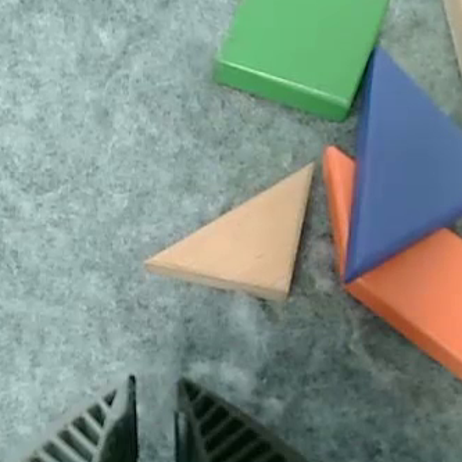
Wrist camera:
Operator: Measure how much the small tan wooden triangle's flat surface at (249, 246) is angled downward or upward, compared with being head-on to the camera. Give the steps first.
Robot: Normal (right, down, forward): (-0.04, -0.42, -0.90)
Result: 24° upward
